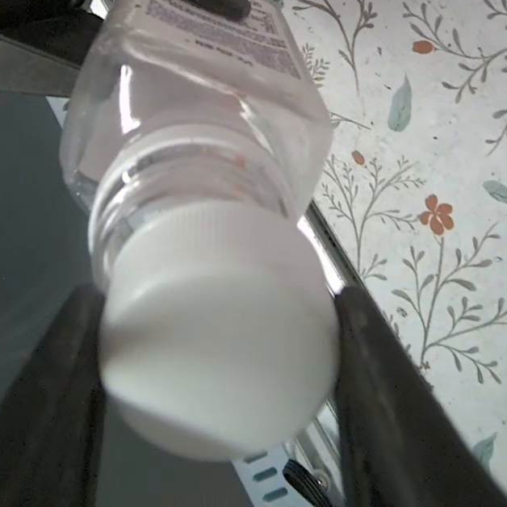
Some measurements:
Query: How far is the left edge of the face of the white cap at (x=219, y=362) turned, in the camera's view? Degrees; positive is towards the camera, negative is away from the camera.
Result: 1
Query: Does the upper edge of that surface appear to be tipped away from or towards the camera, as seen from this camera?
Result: towards the camera
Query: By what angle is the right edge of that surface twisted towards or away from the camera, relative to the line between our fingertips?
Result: away from the camera by 1 deg
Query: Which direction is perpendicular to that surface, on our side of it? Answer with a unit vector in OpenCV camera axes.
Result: x=0.07, y=0.51, z=-0.86
